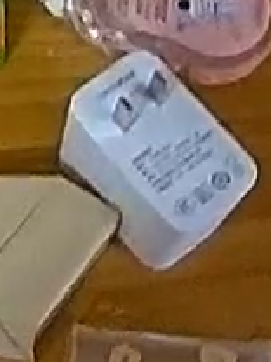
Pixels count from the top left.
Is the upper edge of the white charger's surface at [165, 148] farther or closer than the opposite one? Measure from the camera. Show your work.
Normal (right, down, forward): [0.13, -0.27, -0.96]
Result: Farther.
